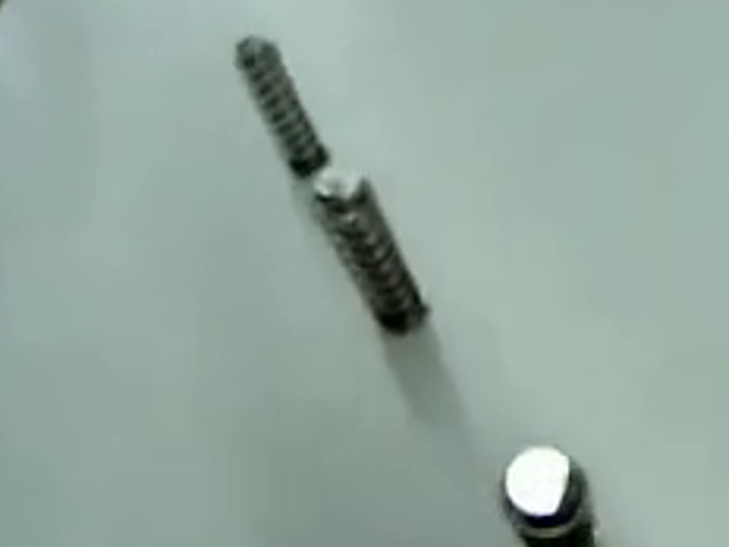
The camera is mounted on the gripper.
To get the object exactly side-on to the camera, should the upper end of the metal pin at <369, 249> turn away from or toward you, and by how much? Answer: turn it 48 degrees away from me
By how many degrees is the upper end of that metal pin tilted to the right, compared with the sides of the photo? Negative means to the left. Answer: -27
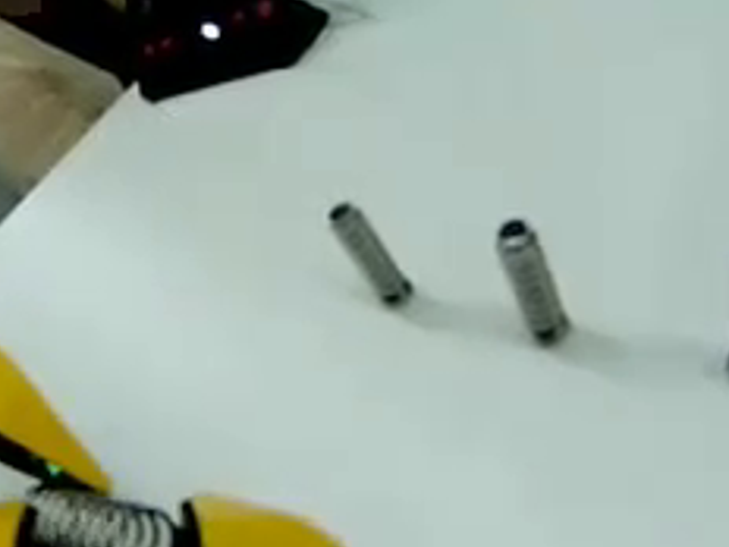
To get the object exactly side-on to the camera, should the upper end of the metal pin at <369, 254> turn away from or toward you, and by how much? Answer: turn it 39 degrees away from me
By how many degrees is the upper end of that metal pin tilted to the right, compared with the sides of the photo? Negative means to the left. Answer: -35
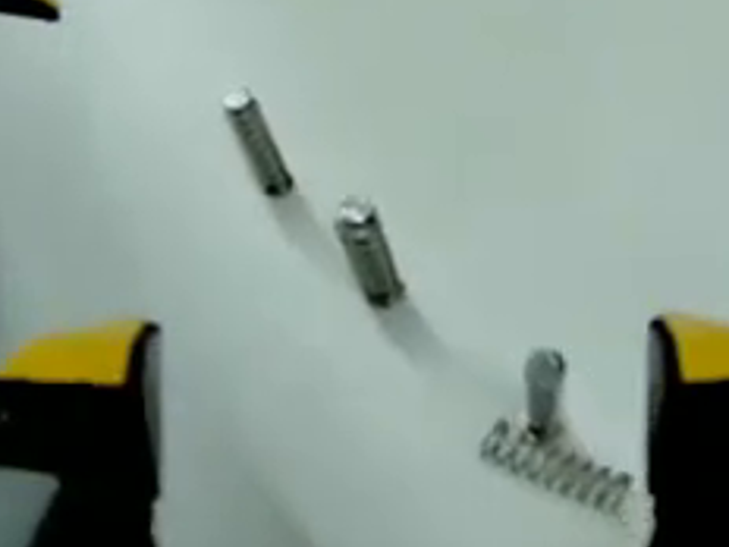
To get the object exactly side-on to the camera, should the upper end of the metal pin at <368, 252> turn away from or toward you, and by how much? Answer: turn it 53 degrees away from me
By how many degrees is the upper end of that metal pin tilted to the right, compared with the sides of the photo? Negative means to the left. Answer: -22
